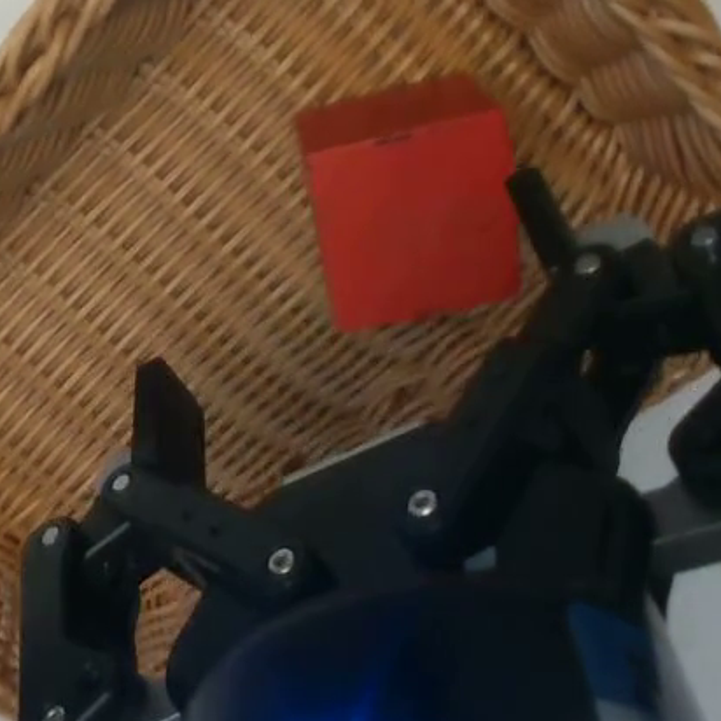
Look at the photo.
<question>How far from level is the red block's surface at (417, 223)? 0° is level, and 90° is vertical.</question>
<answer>5 degrees</answer>
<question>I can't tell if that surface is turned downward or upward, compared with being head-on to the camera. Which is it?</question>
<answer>downward</answer>
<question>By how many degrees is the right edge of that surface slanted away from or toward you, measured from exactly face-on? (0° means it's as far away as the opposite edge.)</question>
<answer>away from me by 8 degrees</answer>
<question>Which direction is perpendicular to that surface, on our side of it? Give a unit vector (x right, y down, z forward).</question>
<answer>(0.08, 0.36, -0.93)</answer>
